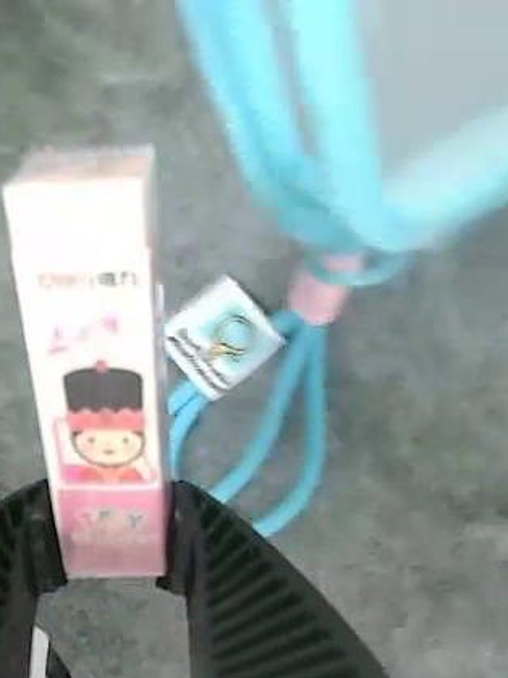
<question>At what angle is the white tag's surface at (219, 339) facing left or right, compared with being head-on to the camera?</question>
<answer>11° right</answer>
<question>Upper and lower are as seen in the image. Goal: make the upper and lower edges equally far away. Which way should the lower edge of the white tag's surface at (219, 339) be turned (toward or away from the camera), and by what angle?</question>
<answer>Turn it 15° toward the camera</answer>
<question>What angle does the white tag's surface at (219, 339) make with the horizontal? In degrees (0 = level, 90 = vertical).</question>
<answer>1°</answer>
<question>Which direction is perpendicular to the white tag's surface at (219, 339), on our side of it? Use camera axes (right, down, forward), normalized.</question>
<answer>(0.23, 0.25, -0.94)</answer>
